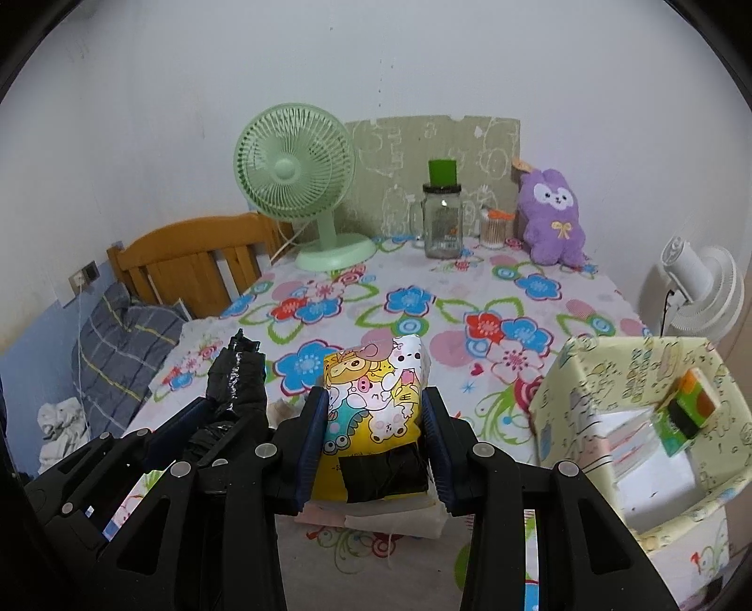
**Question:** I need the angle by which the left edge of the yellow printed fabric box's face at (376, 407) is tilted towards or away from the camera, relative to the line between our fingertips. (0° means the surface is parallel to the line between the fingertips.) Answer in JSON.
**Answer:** {"direction": "away", "degrees": 14}

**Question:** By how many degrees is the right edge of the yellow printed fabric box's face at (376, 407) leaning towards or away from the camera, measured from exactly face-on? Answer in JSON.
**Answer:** {"direction": "towards", "degrees": 15}

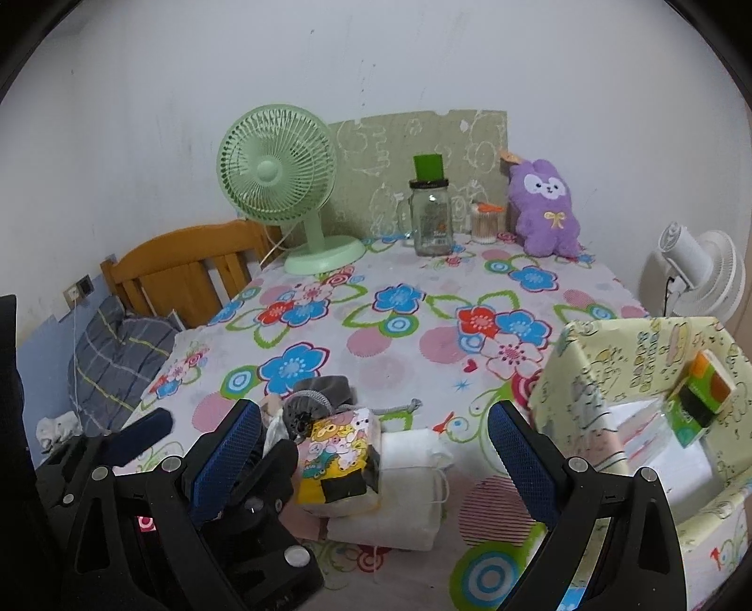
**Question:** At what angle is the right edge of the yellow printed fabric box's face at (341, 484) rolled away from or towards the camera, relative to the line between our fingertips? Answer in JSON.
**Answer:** {"direction": "towards", "degrees": 21}

